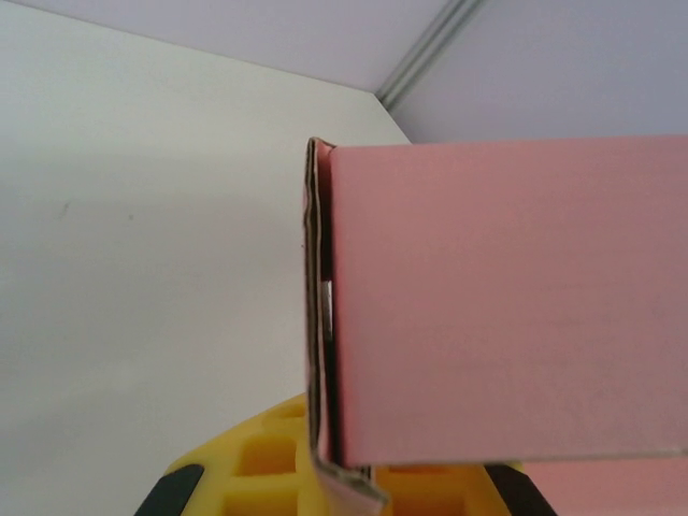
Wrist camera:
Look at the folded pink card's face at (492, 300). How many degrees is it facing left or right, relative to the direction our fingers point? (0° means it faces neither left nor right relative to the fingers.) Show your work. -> Normal (right, down, forward): (0.01, -0.30, -0.95)
Fingers: (0.01, -0.44, 0.90)
Result: right by 2°
